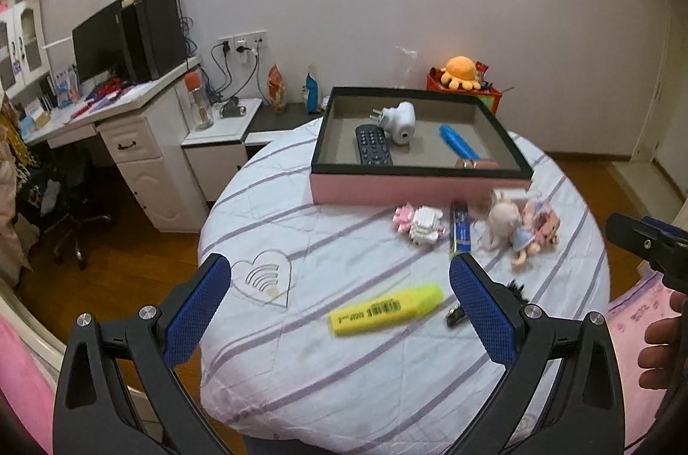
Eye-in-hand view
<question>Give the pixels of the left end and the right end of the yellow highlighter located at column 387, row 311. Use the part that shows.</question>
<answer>column 330, row 325 and column 443, row 292</answer>
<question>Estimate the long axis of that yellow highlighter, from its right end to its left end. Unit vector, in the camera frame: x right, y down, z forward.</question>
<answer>[-0.97, 0.21, -0.12]</answer>
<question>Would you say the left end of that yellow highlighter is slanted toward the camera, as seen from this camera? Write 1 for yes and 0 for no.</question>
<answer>1</answer>
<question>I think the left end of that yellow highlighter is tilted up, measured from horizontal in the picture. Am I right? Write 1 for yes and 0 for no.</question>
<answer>0</answer>
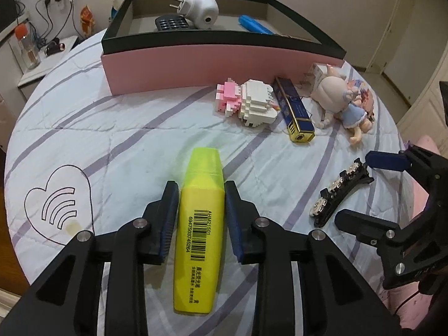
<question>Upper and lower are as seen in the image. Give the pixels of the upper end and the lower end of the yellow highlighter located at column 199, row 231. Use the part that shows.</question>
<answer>column 205, row 147 and column 193, row 312</answer>
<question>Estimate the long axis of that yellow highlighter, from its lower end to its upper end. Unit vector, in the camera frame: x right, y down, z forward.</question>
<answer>[0.01, -0.93, 0.37]</answer>
